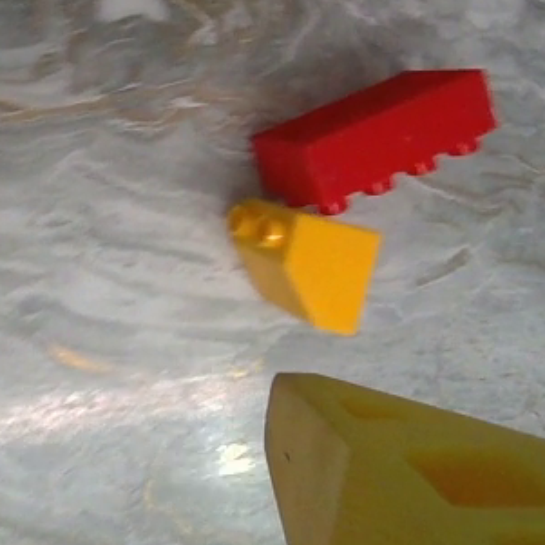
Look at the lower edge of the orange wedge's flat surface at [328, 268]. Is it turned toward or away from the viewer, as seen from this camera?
Away

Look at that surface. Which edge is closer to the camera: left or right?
Left

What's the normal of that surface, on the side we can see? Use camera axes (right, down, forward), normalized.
(0.49, 0.25, -0.83)

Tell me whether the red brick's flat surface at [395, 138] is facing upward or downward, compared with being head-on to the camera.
Down

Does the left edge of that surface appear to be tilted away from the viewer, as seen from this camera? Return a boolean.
False

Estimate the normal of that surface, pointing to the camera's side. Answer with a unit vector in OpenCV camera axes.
(0.51, 0.28, -0.81)

